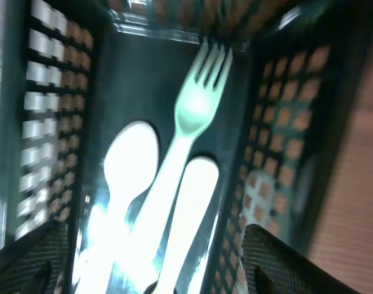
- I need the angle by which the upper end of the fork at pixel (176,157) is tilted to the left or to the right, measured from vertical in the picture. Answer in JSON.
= {"direction": "right", "degrees": 22}
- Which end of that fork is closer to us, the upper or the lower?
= upper
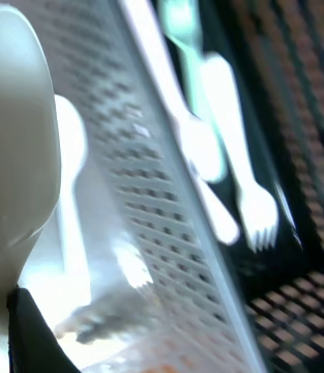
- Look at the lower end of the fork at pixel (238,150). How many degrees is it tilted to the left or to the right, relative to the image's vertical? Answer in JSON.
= {"direction": "right", "degrees": 17}
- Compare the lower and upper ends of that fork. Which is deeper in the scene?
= lower
